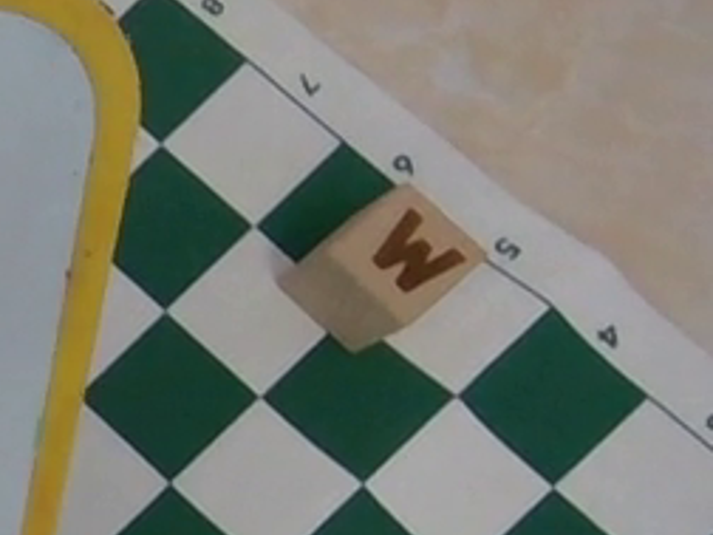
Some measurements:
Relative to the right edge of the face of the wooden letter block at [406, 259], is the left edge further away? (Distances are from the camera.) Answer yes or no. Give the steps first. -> Normal (right, down, forward): (0.43, -0.26, -0.86)
Result: No
